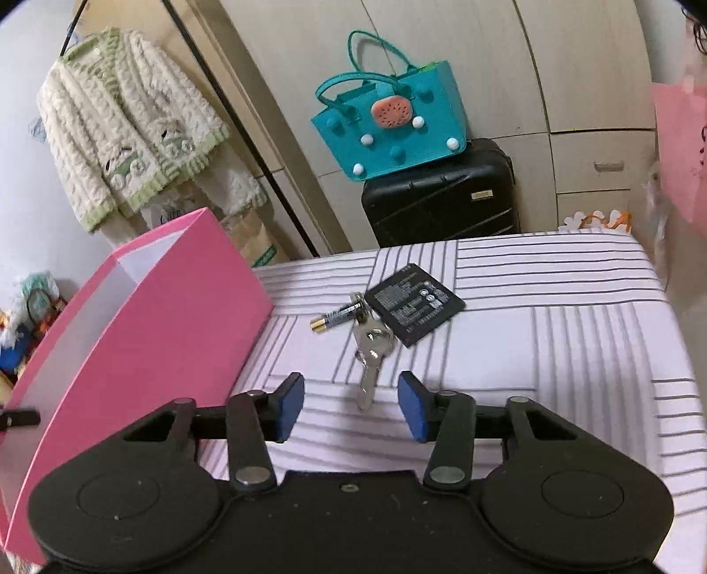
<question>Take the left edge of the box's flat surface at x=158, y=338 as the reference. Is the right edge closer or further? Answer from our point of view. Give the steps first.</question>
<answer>Normal (right, down, forward): (0.90, -0.07, -0.43)
Result: Further.</answer>
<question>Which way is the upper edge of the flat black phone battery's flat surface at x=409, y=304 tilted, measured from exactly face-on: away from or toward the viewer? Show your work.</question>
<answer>Normal (right, down, forward): (-0.36, -0.71, -0.60)
Result: Away.</answer>
